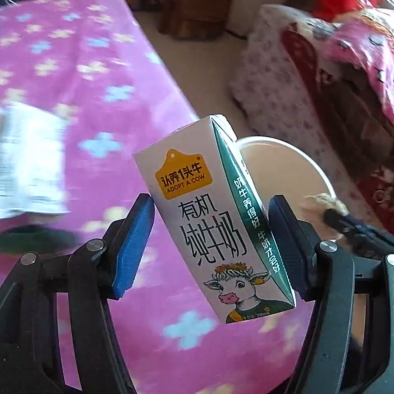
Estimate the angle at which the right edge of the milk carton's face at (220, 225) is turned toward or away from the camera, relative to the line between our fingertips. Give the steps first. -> Normal (right, down, forward): (-0.23, 0.21, -0.95)
Line between the fingertips: (1.00, 0.01, -0.05)
Result: 11° toward
